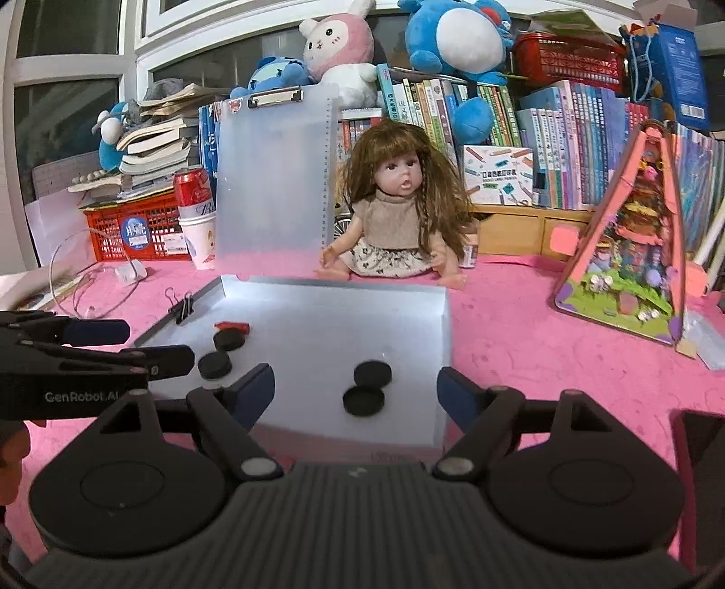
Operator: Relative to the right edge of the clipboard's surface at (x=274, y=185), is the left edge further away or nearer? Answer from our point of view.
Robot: Further away.
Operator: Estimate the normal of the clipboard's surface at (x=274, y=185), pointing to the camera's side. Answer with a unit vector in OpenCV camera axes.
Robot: [-0.24, 0.13, -0.96]
